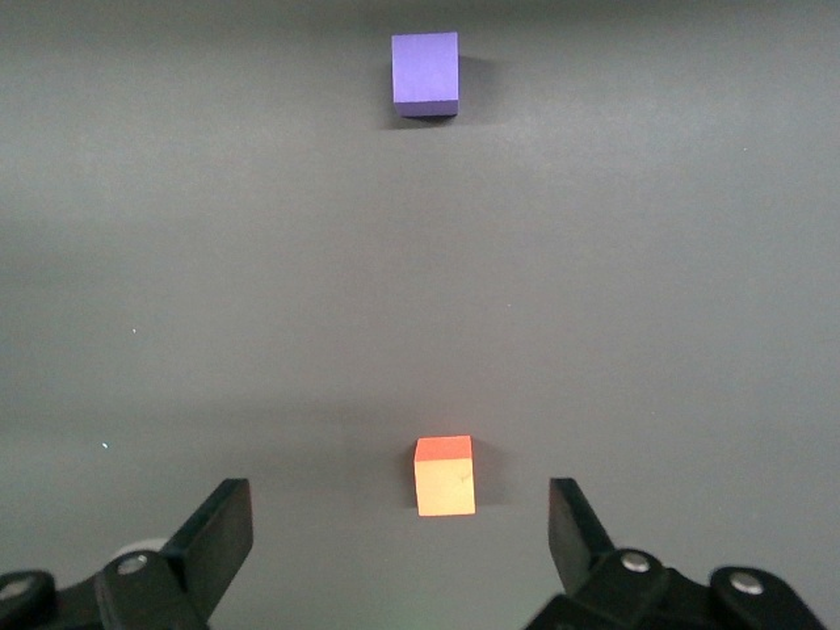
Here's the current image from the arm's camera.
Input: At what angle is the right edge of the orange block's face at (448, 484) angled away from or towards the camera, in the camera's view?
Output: towards by 3 degrees
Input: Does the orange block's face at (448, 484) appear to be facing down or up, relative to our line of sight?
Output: down
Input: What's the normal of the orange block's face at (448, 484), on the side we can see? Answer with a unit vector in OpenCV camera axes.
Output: x=-0.10, y=0.11, z=-0.99
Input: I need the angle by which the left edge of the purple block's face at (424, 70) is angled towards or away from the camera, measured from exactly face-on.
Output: away by 6 degrees
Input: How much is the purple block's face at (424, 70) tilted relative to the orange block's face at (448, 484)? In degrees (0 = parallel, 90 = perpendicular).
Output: 10 degrees
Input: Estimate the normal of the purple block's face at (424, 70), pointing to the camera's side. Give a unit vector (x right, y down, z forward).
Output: x=-0.12, y=0.28, z=-0.95
